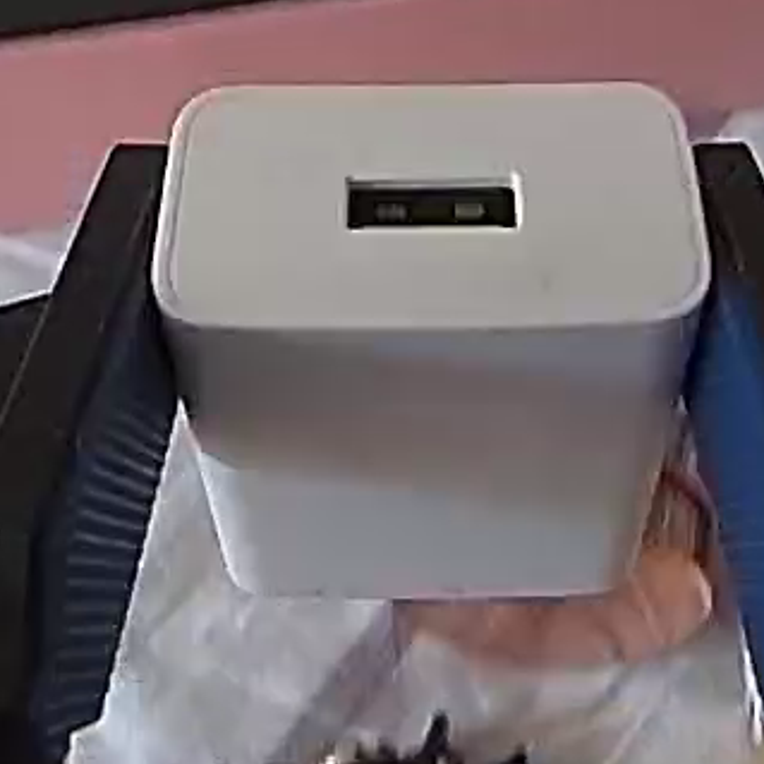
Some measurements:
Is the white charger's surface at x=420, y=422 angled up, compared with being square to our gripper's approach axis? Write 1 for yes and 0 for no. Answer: 0
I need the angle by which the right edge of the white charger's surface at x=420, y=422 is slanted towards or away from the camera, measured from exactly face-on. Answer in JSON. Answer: {"direction": "towards", "degrees": 3}
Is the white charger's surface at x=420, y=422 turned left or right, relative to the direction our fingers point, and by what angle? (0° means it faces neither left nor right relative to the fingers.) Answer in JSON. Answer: {"direction": "left", "degrees": 2}
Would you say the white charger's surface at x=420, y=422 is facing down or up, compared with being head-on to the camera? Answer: Down
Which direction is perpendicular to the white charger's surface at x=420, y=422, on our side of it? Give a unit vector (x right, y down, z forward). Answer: [-0.04, 0.88, -0.48]
